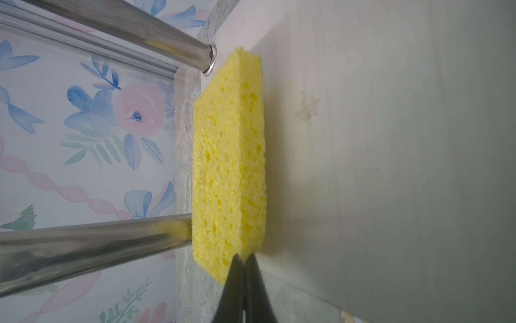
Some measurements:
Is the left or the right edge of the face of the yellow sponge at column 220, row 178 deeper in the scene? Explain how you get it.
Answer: Normal (right, down, forward): x=-0.78, y=-0.03, z=-0.62
Result: Left.
